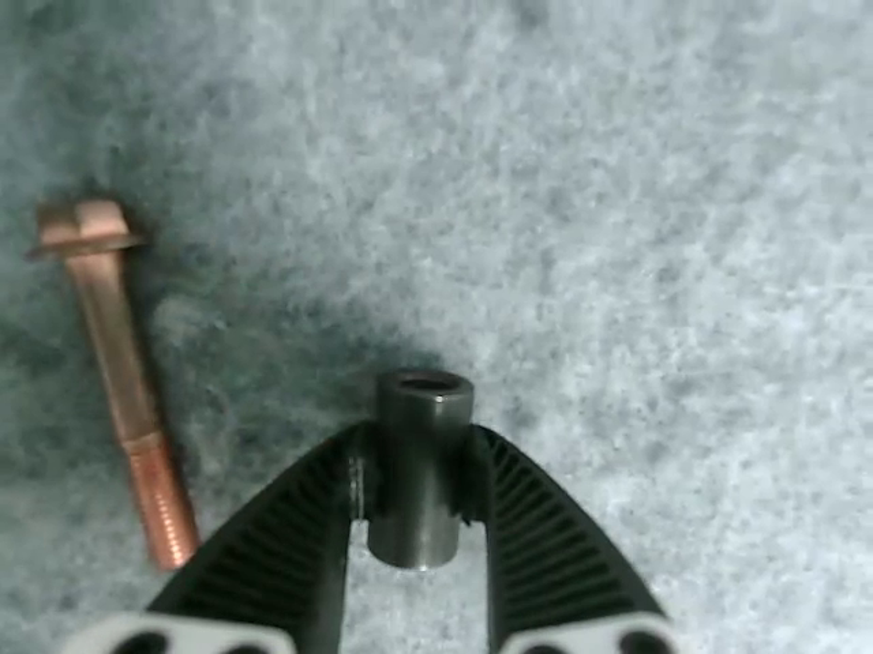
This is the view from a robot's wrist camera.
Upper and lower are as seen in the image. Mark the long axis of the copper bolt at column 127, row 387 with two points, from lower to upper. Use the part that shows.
column 178, row 566 and column 74, row 203

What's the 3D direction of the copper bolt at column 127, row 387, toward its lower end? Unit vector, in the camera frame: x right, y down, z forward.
(0.18, 0.97, 0.17)

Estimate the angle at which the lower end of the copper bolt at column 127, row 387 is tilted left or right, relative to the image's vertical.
Right by 16 deg.

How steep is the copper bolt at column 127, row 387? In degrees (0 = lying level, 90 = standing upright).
3 deg.

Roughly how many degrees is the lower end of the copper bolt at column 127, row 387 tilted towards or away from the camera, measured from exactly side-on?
Away by 10 deg.

